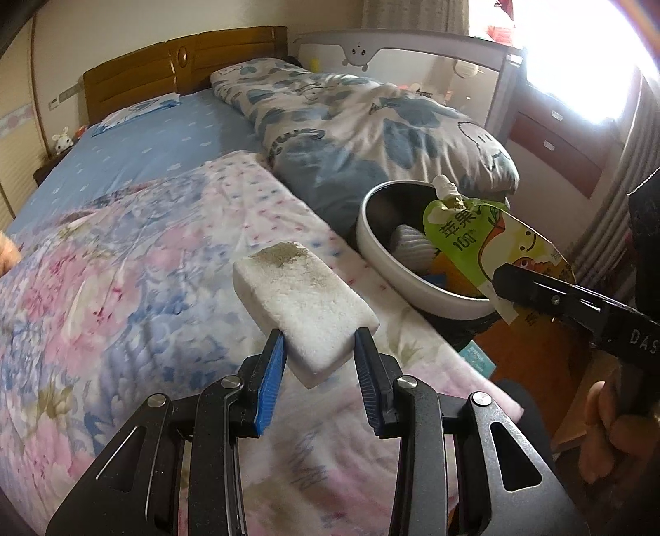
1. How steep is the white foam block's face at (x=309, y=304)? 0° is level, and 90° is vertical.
7°.
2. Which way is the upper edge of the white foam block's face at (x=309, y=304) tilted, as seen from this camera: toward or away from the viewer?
Away.
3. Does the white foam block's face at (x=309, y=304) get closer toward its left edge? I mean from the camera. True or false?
True.
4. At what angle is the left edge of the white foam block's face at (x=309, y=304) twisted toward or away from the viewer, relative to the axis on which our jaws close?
8° toward.
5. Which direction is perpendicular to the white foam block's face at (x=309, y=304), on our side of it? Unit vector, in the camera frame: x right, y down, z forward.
(0.18, -0.68, -0.71)
